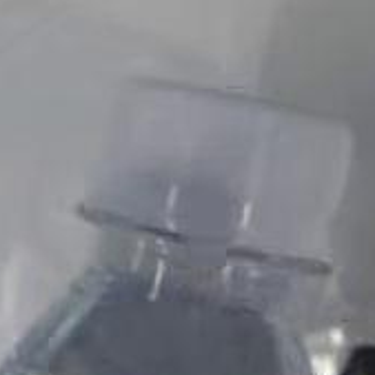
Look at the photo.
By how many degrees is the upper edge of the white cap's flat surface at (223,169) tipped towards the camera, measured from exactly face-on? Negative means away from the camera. -2
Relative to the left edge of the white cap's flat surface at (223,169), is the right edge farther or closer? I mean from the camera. closer
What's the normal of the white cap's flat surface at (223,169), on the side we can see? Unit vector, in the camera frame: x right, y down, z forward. (-0.19, -0.02, -0.98)
